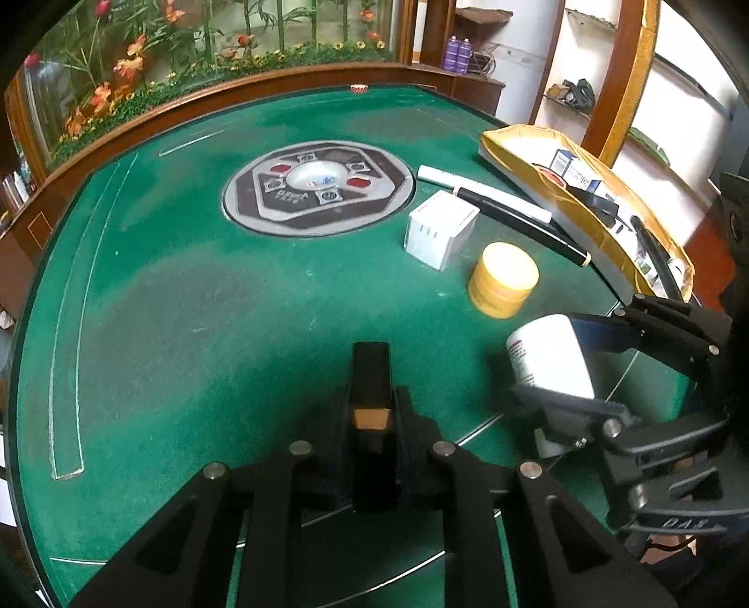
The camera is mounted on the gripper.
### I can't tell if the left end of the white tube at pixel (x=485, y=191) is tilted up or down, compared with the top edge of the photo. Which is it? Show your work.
Ends: left (x=418, y=170); right (x=551, y=219)
Result: up

